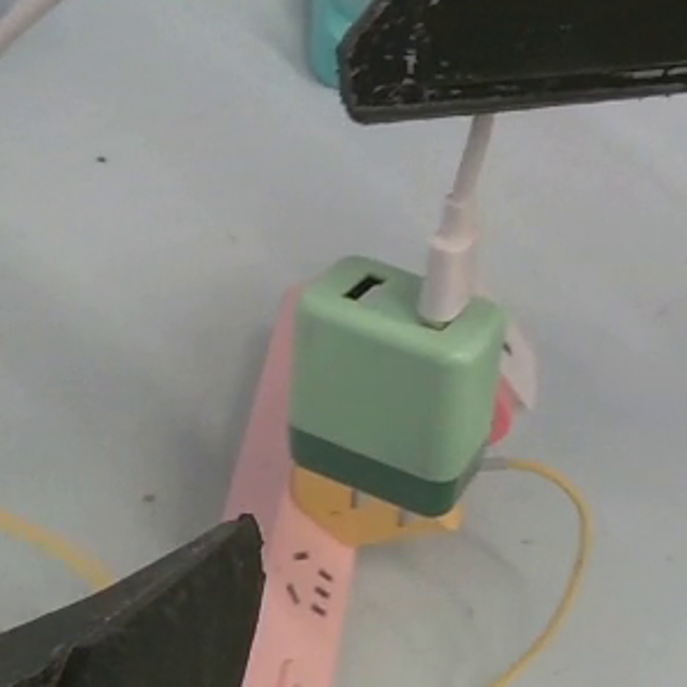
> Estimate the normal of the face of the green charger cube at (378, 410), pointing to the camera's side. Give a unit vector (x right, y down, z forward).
(-0.44, 0.43, -0.79)
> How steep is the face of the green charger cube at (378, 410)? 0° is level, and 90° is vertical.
73°
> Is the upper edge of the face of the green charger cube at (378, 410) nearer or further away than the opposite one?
nearer
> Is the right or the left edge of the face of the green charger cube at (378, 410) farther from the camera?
the left edge
